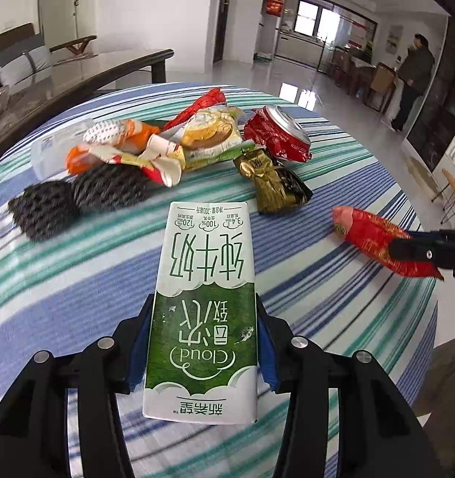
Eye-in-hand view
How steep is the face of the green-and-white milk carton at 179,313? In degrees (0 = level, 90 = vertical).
6 degrees.

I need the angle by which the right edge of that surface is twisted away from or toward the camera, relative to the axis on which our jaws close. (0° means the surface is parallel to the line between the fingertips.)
2 degrees toward.

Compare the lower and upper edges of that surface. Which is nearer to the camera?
Lower.

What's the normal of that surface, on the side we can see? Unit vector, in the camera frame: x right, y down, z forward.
[0.06, -0.58, -0.82]

